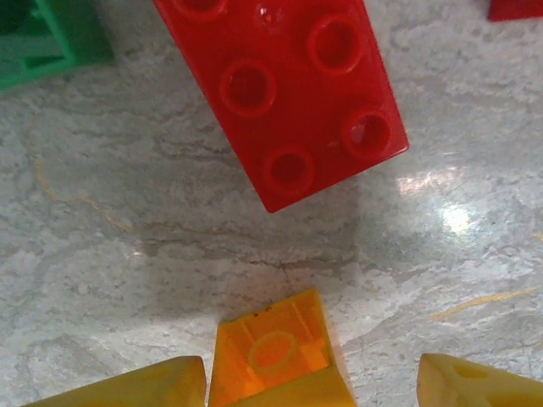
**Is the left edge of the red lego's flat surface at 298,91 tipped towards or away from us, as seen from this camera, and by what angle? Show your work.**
Normal (right, down, forward): x=0.04, y=0.34, z=-0.94
Result: 6° towards us

